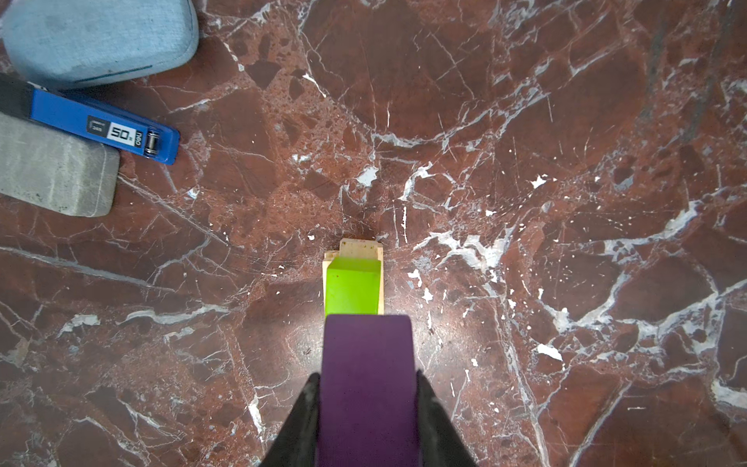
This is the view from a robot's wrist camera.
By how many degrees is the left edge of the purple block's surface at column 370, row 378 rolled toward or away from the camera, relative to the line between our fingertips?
away from the camera by 3°
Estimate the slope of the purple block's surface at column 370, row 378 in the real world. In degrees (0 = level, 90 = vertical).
35°
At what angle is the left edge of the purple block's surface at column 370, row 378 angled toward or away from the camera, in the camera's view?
away from the camera by 1°
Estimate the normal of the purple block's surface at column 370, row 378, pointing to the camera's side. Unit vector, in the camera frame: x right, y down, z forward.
(-0.02, -0.46, -0.89)
